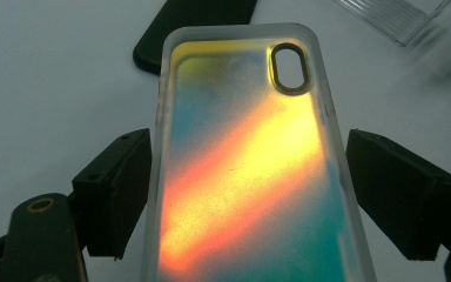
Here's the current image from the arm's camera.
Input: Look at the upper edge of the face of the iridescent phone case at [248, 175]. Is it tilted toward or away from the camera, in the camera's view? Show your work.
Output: Normal (right, down, forward): x=-0.01, y=-0.37, z=-0.93
Result: Away.
